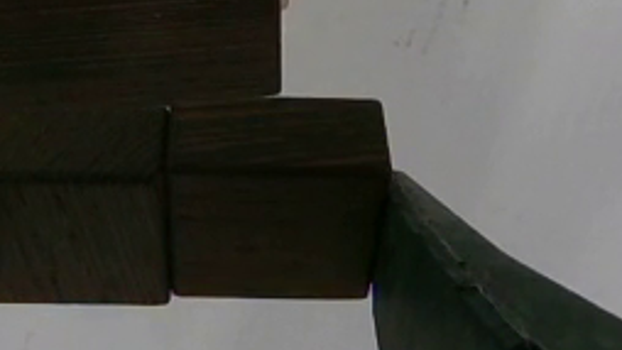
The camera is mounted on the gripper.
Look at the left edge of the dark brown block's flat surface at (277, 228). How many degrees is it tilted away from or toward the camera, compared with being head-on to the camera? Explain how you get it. Normal (right, down, forward): (0.07, 0.65, -0.76)
Result: toward by 3°
